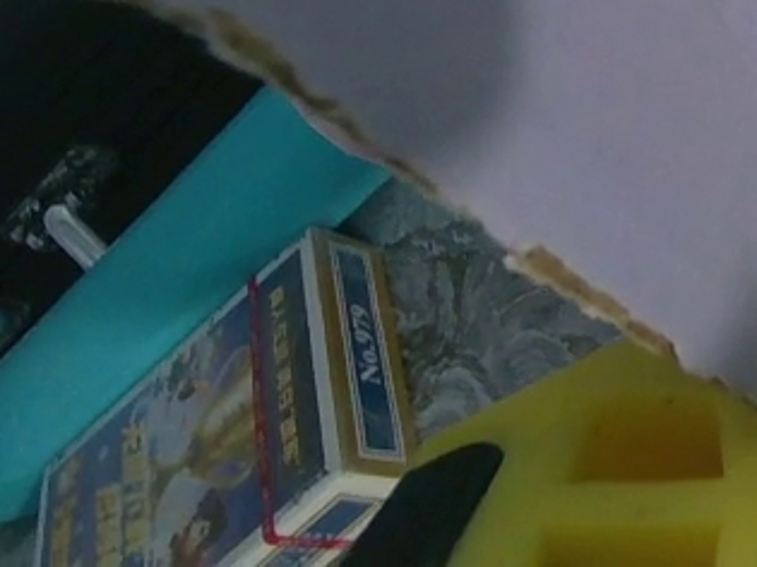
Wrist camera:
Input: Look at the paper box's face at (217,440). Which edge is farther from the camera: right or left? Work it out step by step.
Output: Normal (right, down, forward): (-0.76, -0.28, -0.58)
Result: Left
